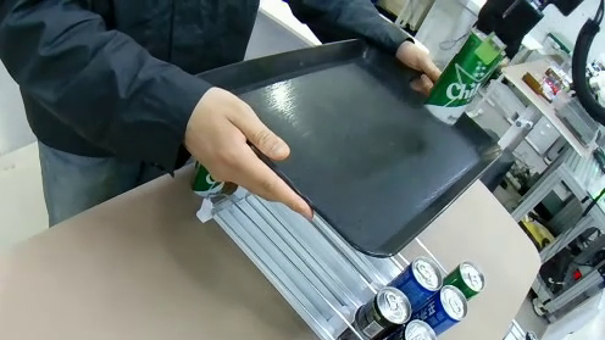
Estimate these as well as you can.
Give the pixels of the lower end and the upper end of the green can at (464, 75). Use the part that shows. (435, 115) and (492, 36)
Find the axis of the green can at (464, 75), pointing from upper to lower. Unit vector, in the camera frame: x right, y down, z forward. [-0.29, 0.58, 0.76]
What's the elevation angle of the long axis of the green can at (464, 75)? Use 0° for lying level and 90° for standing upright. 80°
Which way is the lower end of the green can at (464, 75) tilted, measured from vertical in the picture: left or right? Left
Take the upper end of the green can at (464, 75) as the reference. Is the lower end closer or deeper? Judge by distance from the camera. Deeper
